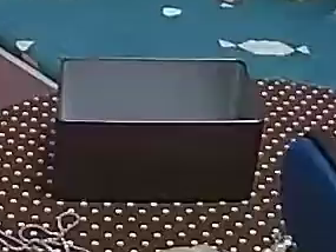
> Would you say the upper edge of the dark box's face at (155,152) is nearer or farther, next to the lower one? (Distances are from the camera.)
Nearer
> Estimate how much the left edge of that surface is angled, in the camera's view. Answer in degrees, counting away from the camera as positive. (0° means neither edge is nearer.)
-5
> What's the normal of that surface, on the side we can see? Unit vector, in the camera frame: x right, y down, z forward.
x=0.08, y=0.53, z=-0.84
